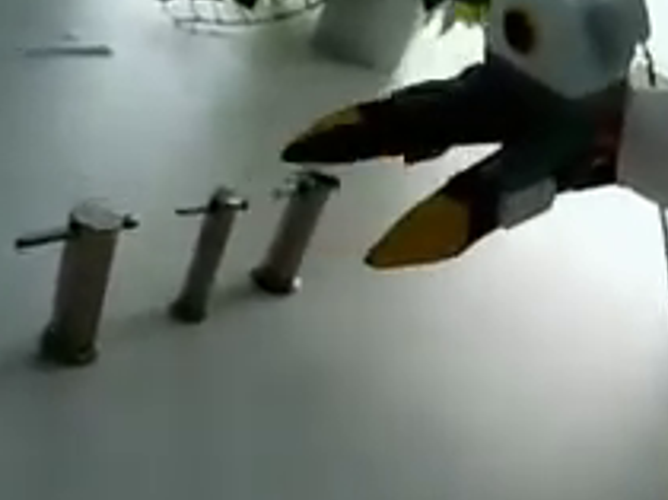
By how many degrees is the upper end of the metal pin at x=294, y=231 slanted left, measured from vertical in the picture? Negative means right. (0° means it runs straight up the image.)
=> -21
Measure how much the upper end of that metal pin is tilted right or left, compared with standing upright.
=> left by 1 degree
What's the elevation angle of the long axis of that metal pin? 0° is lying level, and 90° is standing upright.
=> 82 degrees
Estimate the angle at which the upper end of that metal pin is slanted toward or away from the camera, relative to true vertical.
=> away by 8 degrees
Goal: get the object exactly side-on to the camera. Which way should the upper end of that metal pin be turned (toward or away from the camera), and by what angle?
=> turn it away from the camera by 20 degrees
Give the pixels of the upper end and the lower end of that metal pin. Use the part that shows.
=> x=318, y=170 and x=270, y=293
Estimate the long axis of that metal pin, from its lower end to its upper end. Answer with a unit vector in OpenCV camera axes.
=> x=0.36, y=-0.87, z=-0.34
